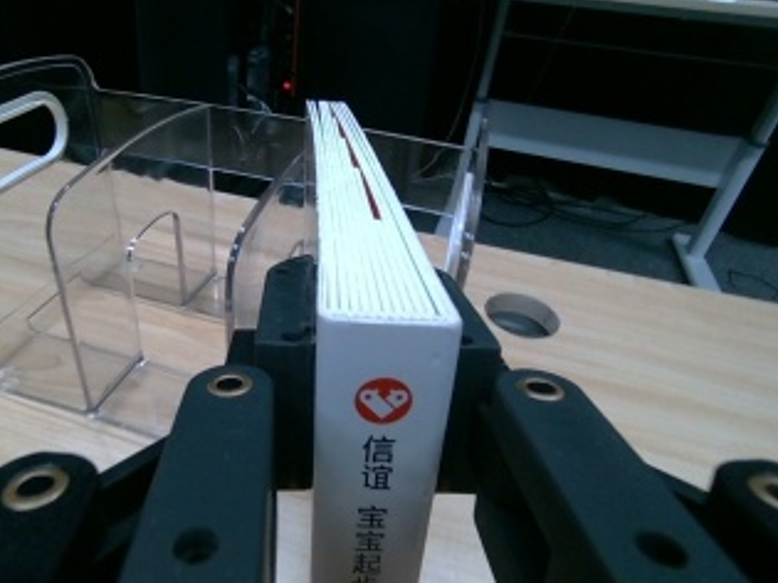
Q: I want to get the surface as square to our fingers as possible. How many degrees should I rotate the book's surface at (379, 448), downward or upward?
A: turn it 6° upward
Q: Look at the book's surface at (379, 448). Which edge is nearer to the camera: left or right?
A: the left edge
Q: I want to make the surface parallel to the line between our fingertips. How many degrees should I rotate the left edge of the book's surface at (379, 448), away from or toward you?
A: turn it 1° away from me
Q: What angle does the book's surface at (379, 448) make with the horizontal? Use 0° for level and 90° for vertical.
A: 77°
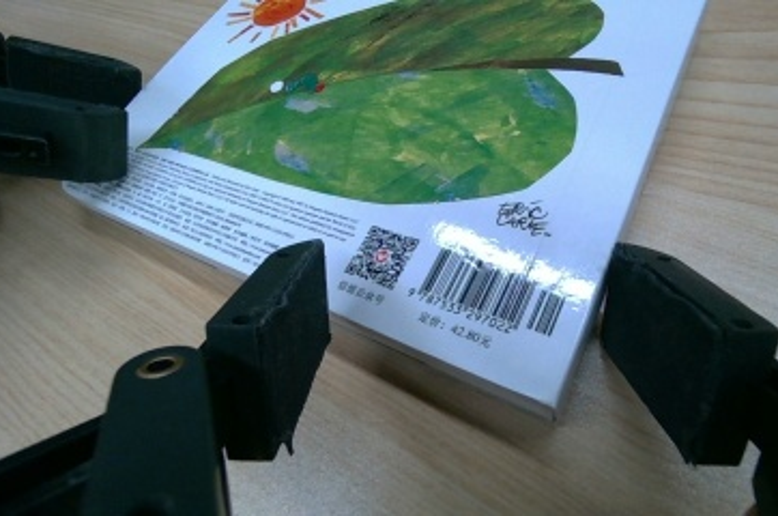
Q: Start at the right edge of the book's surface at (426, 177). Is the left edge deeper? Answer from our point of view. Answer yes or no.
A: yes
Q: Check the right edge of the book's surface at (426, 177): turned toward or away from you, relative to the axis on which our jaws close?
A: toward me
